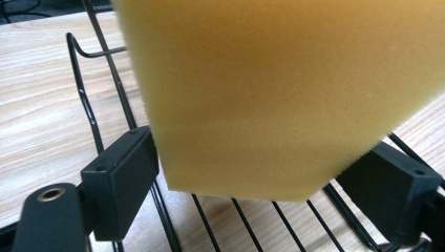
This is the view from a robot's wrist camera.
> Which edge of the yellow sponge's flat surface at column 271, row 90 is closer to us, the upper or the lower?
upper
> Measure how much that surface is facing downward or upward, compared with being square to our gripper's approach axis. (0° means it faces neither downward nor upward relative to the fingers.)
37 degrees down
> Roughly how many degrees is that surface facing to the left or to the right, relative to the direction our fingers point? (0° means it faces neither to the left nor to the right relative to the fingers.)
5 degrees left
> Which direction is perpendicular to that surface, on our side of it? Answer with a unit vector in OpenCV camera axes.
x=-0.07, y=0.81, z=-0.58
